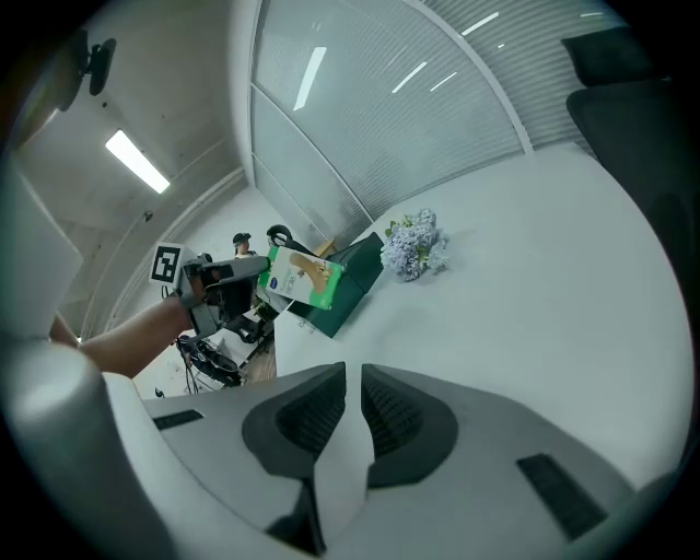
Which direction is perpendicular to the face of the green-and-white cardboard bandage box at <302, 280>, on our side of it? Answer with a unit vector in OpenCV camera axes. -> [0.01, -0.06, -1.00]
